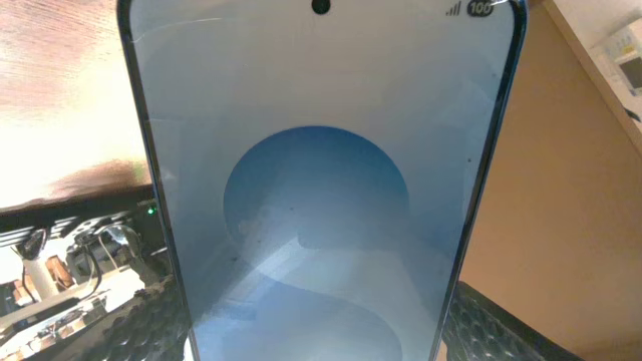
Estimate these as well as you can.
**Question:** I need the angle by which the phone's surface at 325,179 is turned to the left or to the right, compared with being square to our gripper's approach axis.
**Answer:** to the left by 1 deg

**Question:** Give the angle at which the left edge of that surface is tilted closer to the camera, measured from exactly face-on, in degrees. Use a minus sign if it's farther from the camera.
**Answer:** -1

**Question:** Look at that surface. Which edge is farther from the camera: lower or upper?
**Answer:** the lower edge

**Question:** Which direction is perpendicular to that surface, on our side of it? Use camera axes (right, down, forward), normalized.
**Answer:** x=-0.03, y=0.39, z=-0.92

